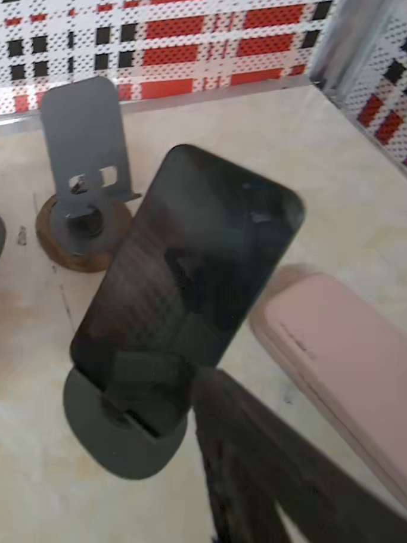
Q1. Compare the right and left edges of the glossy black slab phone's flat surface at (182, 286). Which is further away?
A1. the left edge

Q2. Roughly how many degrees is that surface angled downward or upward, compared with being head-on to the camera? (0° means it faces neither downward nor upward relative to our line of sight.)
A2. downward by 11 degrees

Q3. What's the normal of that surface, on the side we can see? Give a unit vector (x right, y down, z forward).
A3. x=-0.15, y=0.16, z=-0.98

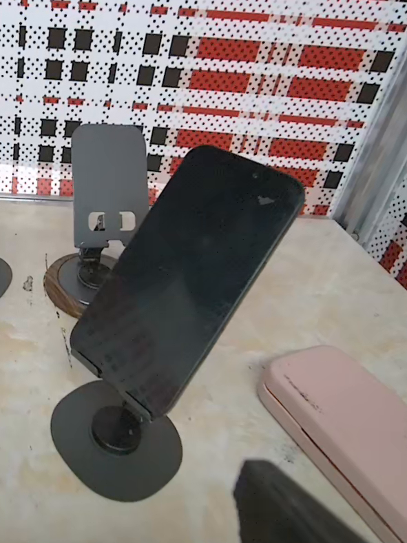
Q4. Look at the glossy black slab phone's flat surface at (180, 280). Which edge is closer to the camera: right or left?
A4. the right edge

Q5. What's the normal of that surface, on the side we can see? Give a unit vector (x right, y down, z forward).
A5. x=-0.16, y=-0.29, z=-0.94

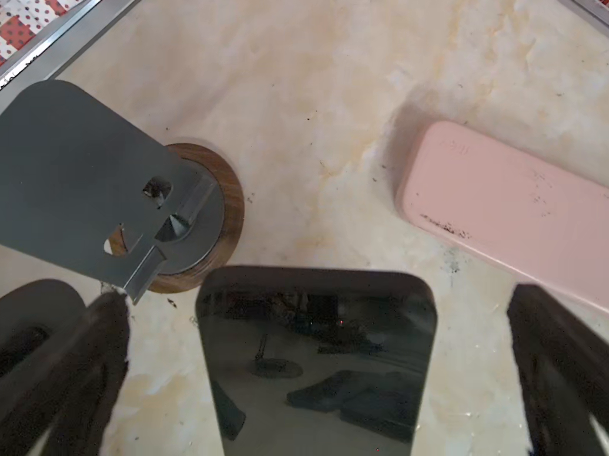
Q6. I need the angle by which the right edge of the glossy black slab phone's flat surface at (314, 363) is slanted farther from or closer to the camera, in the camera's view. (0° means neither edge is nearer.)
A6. closer to the camera by 4 degrees

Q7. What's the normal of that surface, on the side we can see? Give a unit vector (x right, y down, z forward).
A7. x=-0.06, y=0.70, z=-0.71

